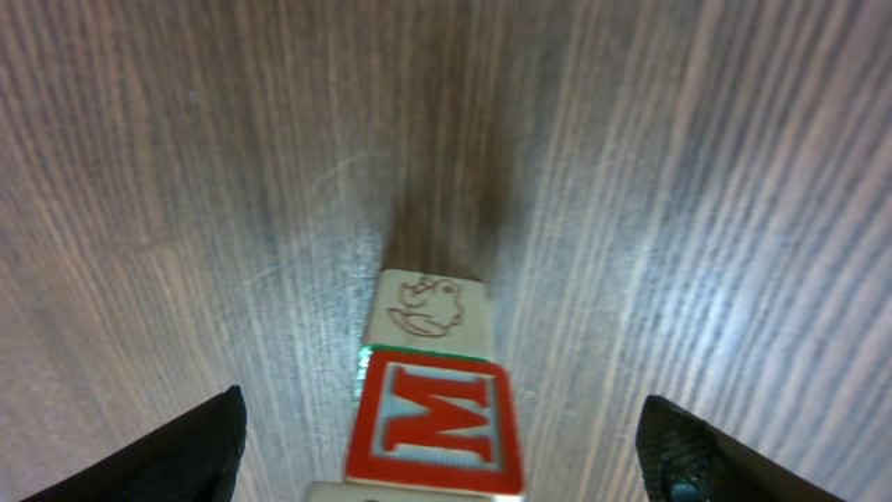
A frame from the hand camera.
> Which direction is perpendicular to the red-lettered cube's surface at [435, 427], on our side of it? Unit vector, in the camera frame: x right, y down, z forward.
x=0.06, y=-0.85, z=-0.52
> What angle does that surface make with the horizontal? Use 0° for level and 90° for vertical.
89 degrees
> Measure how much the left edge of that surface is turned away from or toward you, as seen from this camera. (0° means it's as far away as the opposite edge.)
4 degrees toward
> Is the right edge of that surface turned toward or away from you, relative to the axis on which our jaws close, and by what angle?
3 degrees away
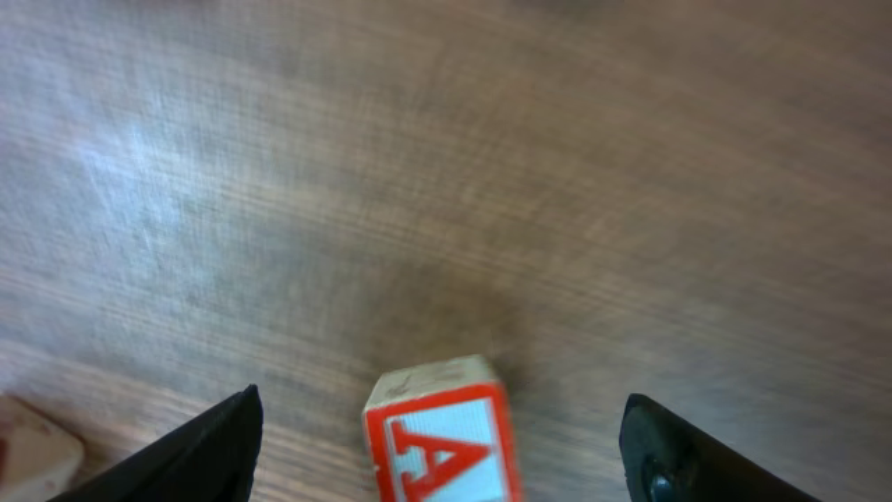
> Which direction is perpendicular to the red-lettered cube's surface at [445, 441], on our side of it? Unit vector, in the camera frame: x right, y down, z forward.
x=0.01, y=-0.04, z=-1.00
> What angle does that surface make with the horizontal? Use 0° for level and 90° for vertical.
1 degree
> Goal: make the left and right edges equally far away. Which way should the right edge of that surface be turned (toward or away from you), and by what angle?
0 degrees
